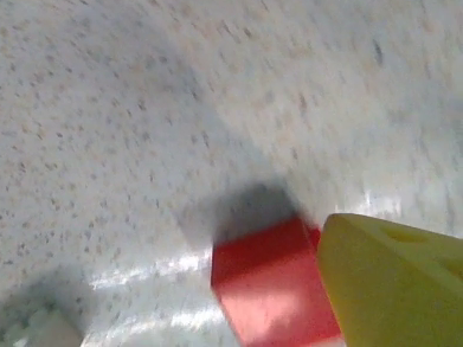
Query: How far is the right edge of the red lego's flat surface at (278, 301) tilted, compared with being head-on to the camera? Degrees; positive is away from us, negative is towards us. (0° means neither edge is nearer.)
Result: 4
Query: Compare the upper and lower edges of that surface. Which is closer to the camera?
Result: the upper edge
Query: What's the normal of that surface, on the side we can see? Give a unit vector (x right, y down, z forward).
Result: (0.01, 0.24, -0.97)
